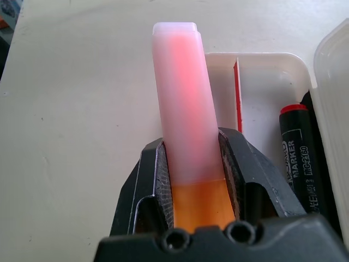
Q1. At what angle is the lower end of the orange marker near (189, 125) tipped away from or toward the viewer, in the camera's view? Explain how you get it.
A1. Ends: lower (205, 230); upper (173, 20)
Axis, upper to lower (right, down, forward): x=0.14, y=0.98, z=-0.17
Result: 13° toward the viewer.

